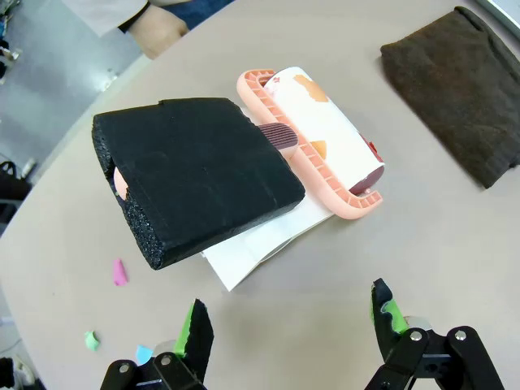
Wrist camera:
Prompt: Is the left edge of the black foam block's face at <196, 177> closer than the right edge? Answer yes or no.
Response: Yes.

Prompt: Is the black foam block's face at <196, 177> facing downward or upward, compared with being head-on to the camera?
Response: Up.

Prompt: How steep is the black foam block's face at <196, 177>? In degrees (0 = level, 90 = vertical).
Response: 42°.

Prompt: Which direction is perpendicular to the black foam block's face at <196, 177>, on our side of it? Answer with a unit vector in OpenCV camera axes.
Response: x=0.43, y=-0.49, z=-0.76

